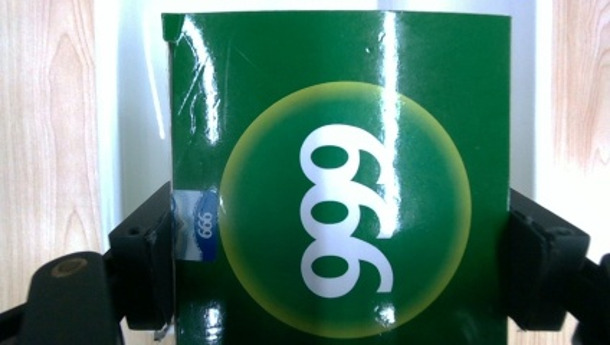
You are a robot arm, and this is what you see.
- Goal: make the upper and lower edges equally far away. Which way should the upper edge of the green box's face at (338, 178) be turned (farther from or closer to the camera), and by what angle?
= Turn it 5° farther from the camera.
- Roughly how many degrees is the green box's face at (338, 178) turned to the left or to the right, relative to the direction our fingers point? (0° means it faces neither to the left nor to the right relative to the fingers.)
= 1° to the right.
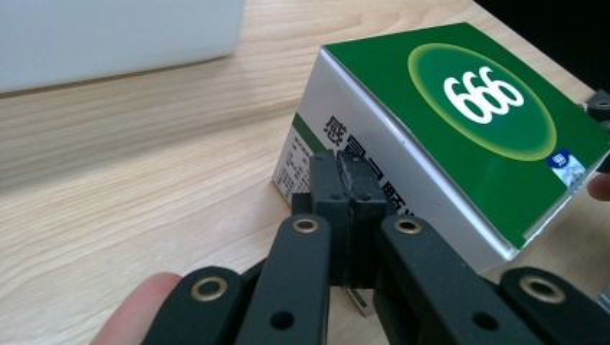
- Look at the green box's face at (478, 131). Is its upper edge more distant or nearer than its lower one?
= More distant.
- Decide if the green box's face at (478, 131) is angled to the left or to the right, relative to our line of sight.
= To the right.
